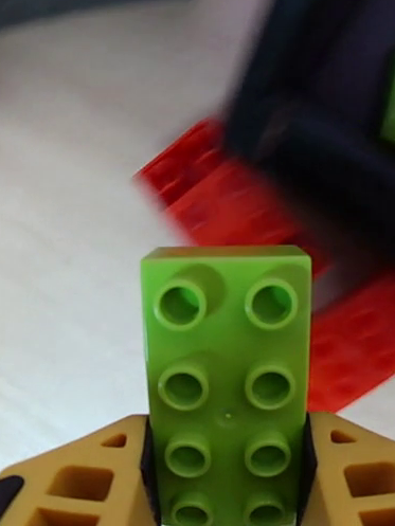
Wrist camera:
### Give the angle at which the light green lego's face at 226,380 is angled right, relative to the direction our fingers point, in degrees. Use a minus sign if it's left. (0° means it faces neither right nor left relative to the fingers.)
-3

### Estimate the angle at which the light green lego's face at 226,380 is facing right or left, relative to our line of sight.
2 degrees left.

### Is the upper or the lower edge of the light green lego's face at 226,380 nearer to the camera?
Upper.

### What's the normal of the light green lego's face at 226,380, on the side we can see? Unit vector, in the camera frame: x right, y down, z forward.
x=-0.10, y=0.11, z=-0.99

